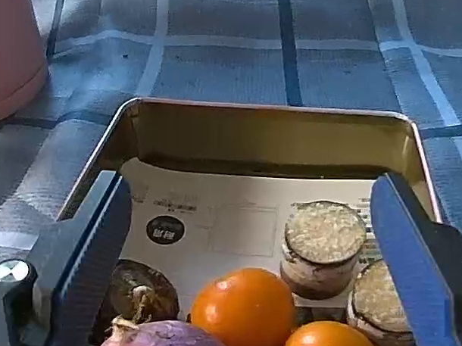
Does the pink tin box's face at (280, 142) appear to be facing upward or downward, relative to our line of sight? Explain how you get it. Normal (right, down, forward): x=-0.16, y=0.71, z=-0.68
Result: downward
